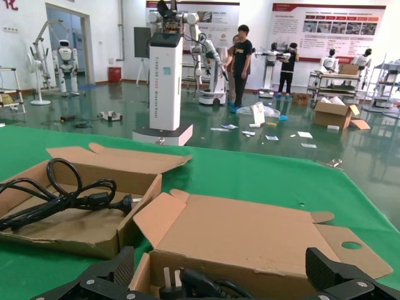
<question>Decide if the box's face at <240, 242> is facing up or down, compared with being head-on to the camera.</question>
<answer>Up.</answer>
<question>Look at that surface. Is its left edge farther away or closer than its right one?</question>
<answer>Closer.</answer>
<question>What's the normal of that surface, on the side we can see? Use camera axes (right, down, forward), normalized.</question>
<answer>[0.11, -0.98, -0.16]</answer>
